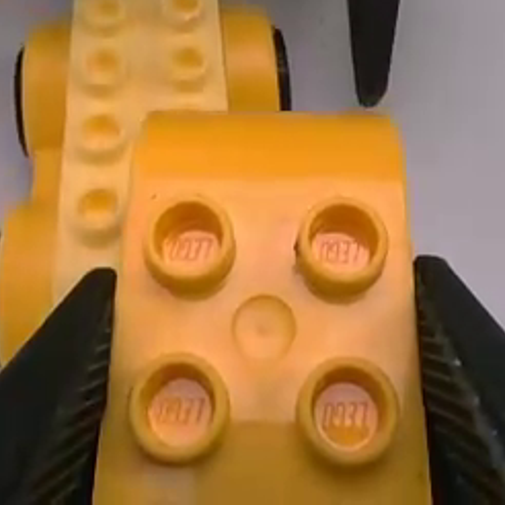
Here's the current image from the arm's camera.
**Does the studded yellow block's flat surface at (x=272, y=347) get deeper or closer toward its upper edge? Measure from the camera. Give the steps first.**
Normal (right, down, forward): (-0.01, -0.28, -0.96)
Result: Deeper.

